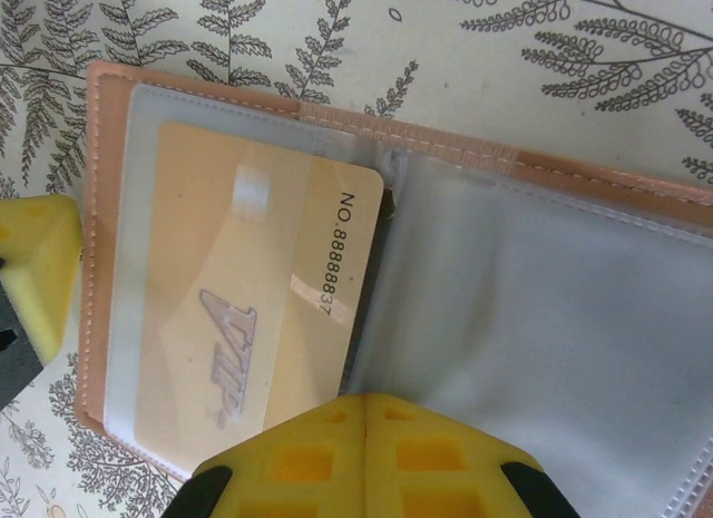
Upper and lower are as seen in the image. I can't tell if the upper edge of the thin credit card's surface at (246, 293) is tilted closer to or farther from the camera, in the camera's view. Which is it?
Closer.

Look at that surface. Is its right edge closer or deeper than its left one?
Closer.

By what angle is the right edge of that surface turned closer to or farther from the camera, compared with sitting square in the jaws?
Closer by 23 deg.

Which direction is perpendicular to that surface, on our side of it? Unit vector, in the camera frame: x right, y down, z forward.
[-0.40, 0.17, -0.90]

